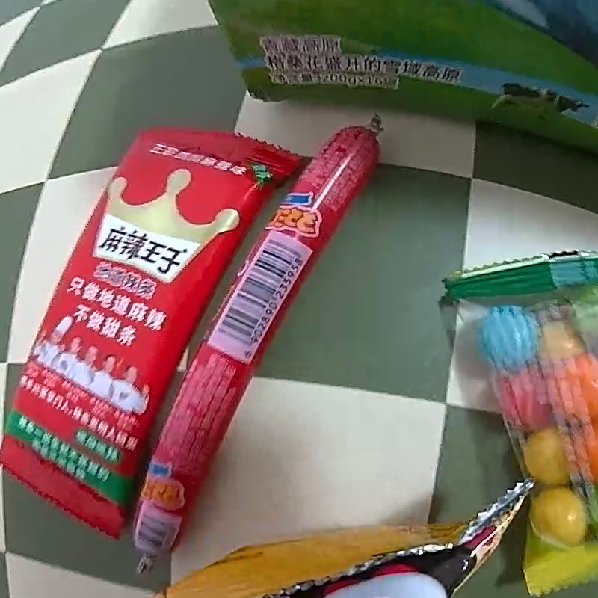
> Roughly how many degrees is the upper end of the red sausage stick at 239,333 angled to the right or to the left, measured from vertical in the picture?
To the right by 27 degrees.
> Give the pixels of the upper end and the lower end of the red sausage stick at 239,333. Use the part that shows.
368,122 and 141,563
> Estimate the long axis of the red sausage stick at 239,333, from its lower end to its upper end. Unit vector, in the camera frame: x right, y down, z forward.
x=0.46, y=-0.87, z=0.18
